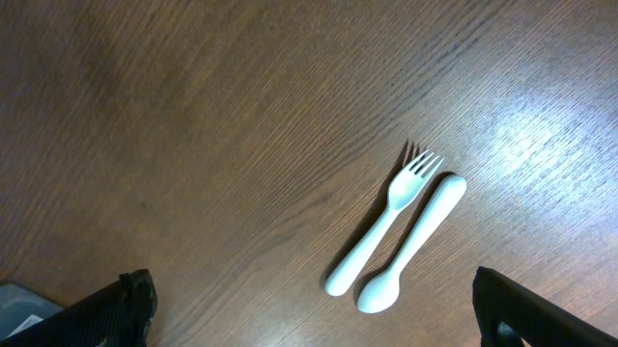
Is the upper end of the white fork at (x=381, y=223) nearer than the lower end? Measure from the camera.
Yes.

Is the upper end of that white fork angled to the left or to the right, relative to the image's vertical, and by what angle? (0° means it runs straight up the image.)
35° to the right.

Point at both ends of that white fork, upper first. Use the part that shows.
(x=431, y=151) and (x=331, y=295)

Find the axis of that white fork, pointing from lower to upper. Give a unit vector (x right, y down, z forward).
[0.47, -0.83, -0.30]

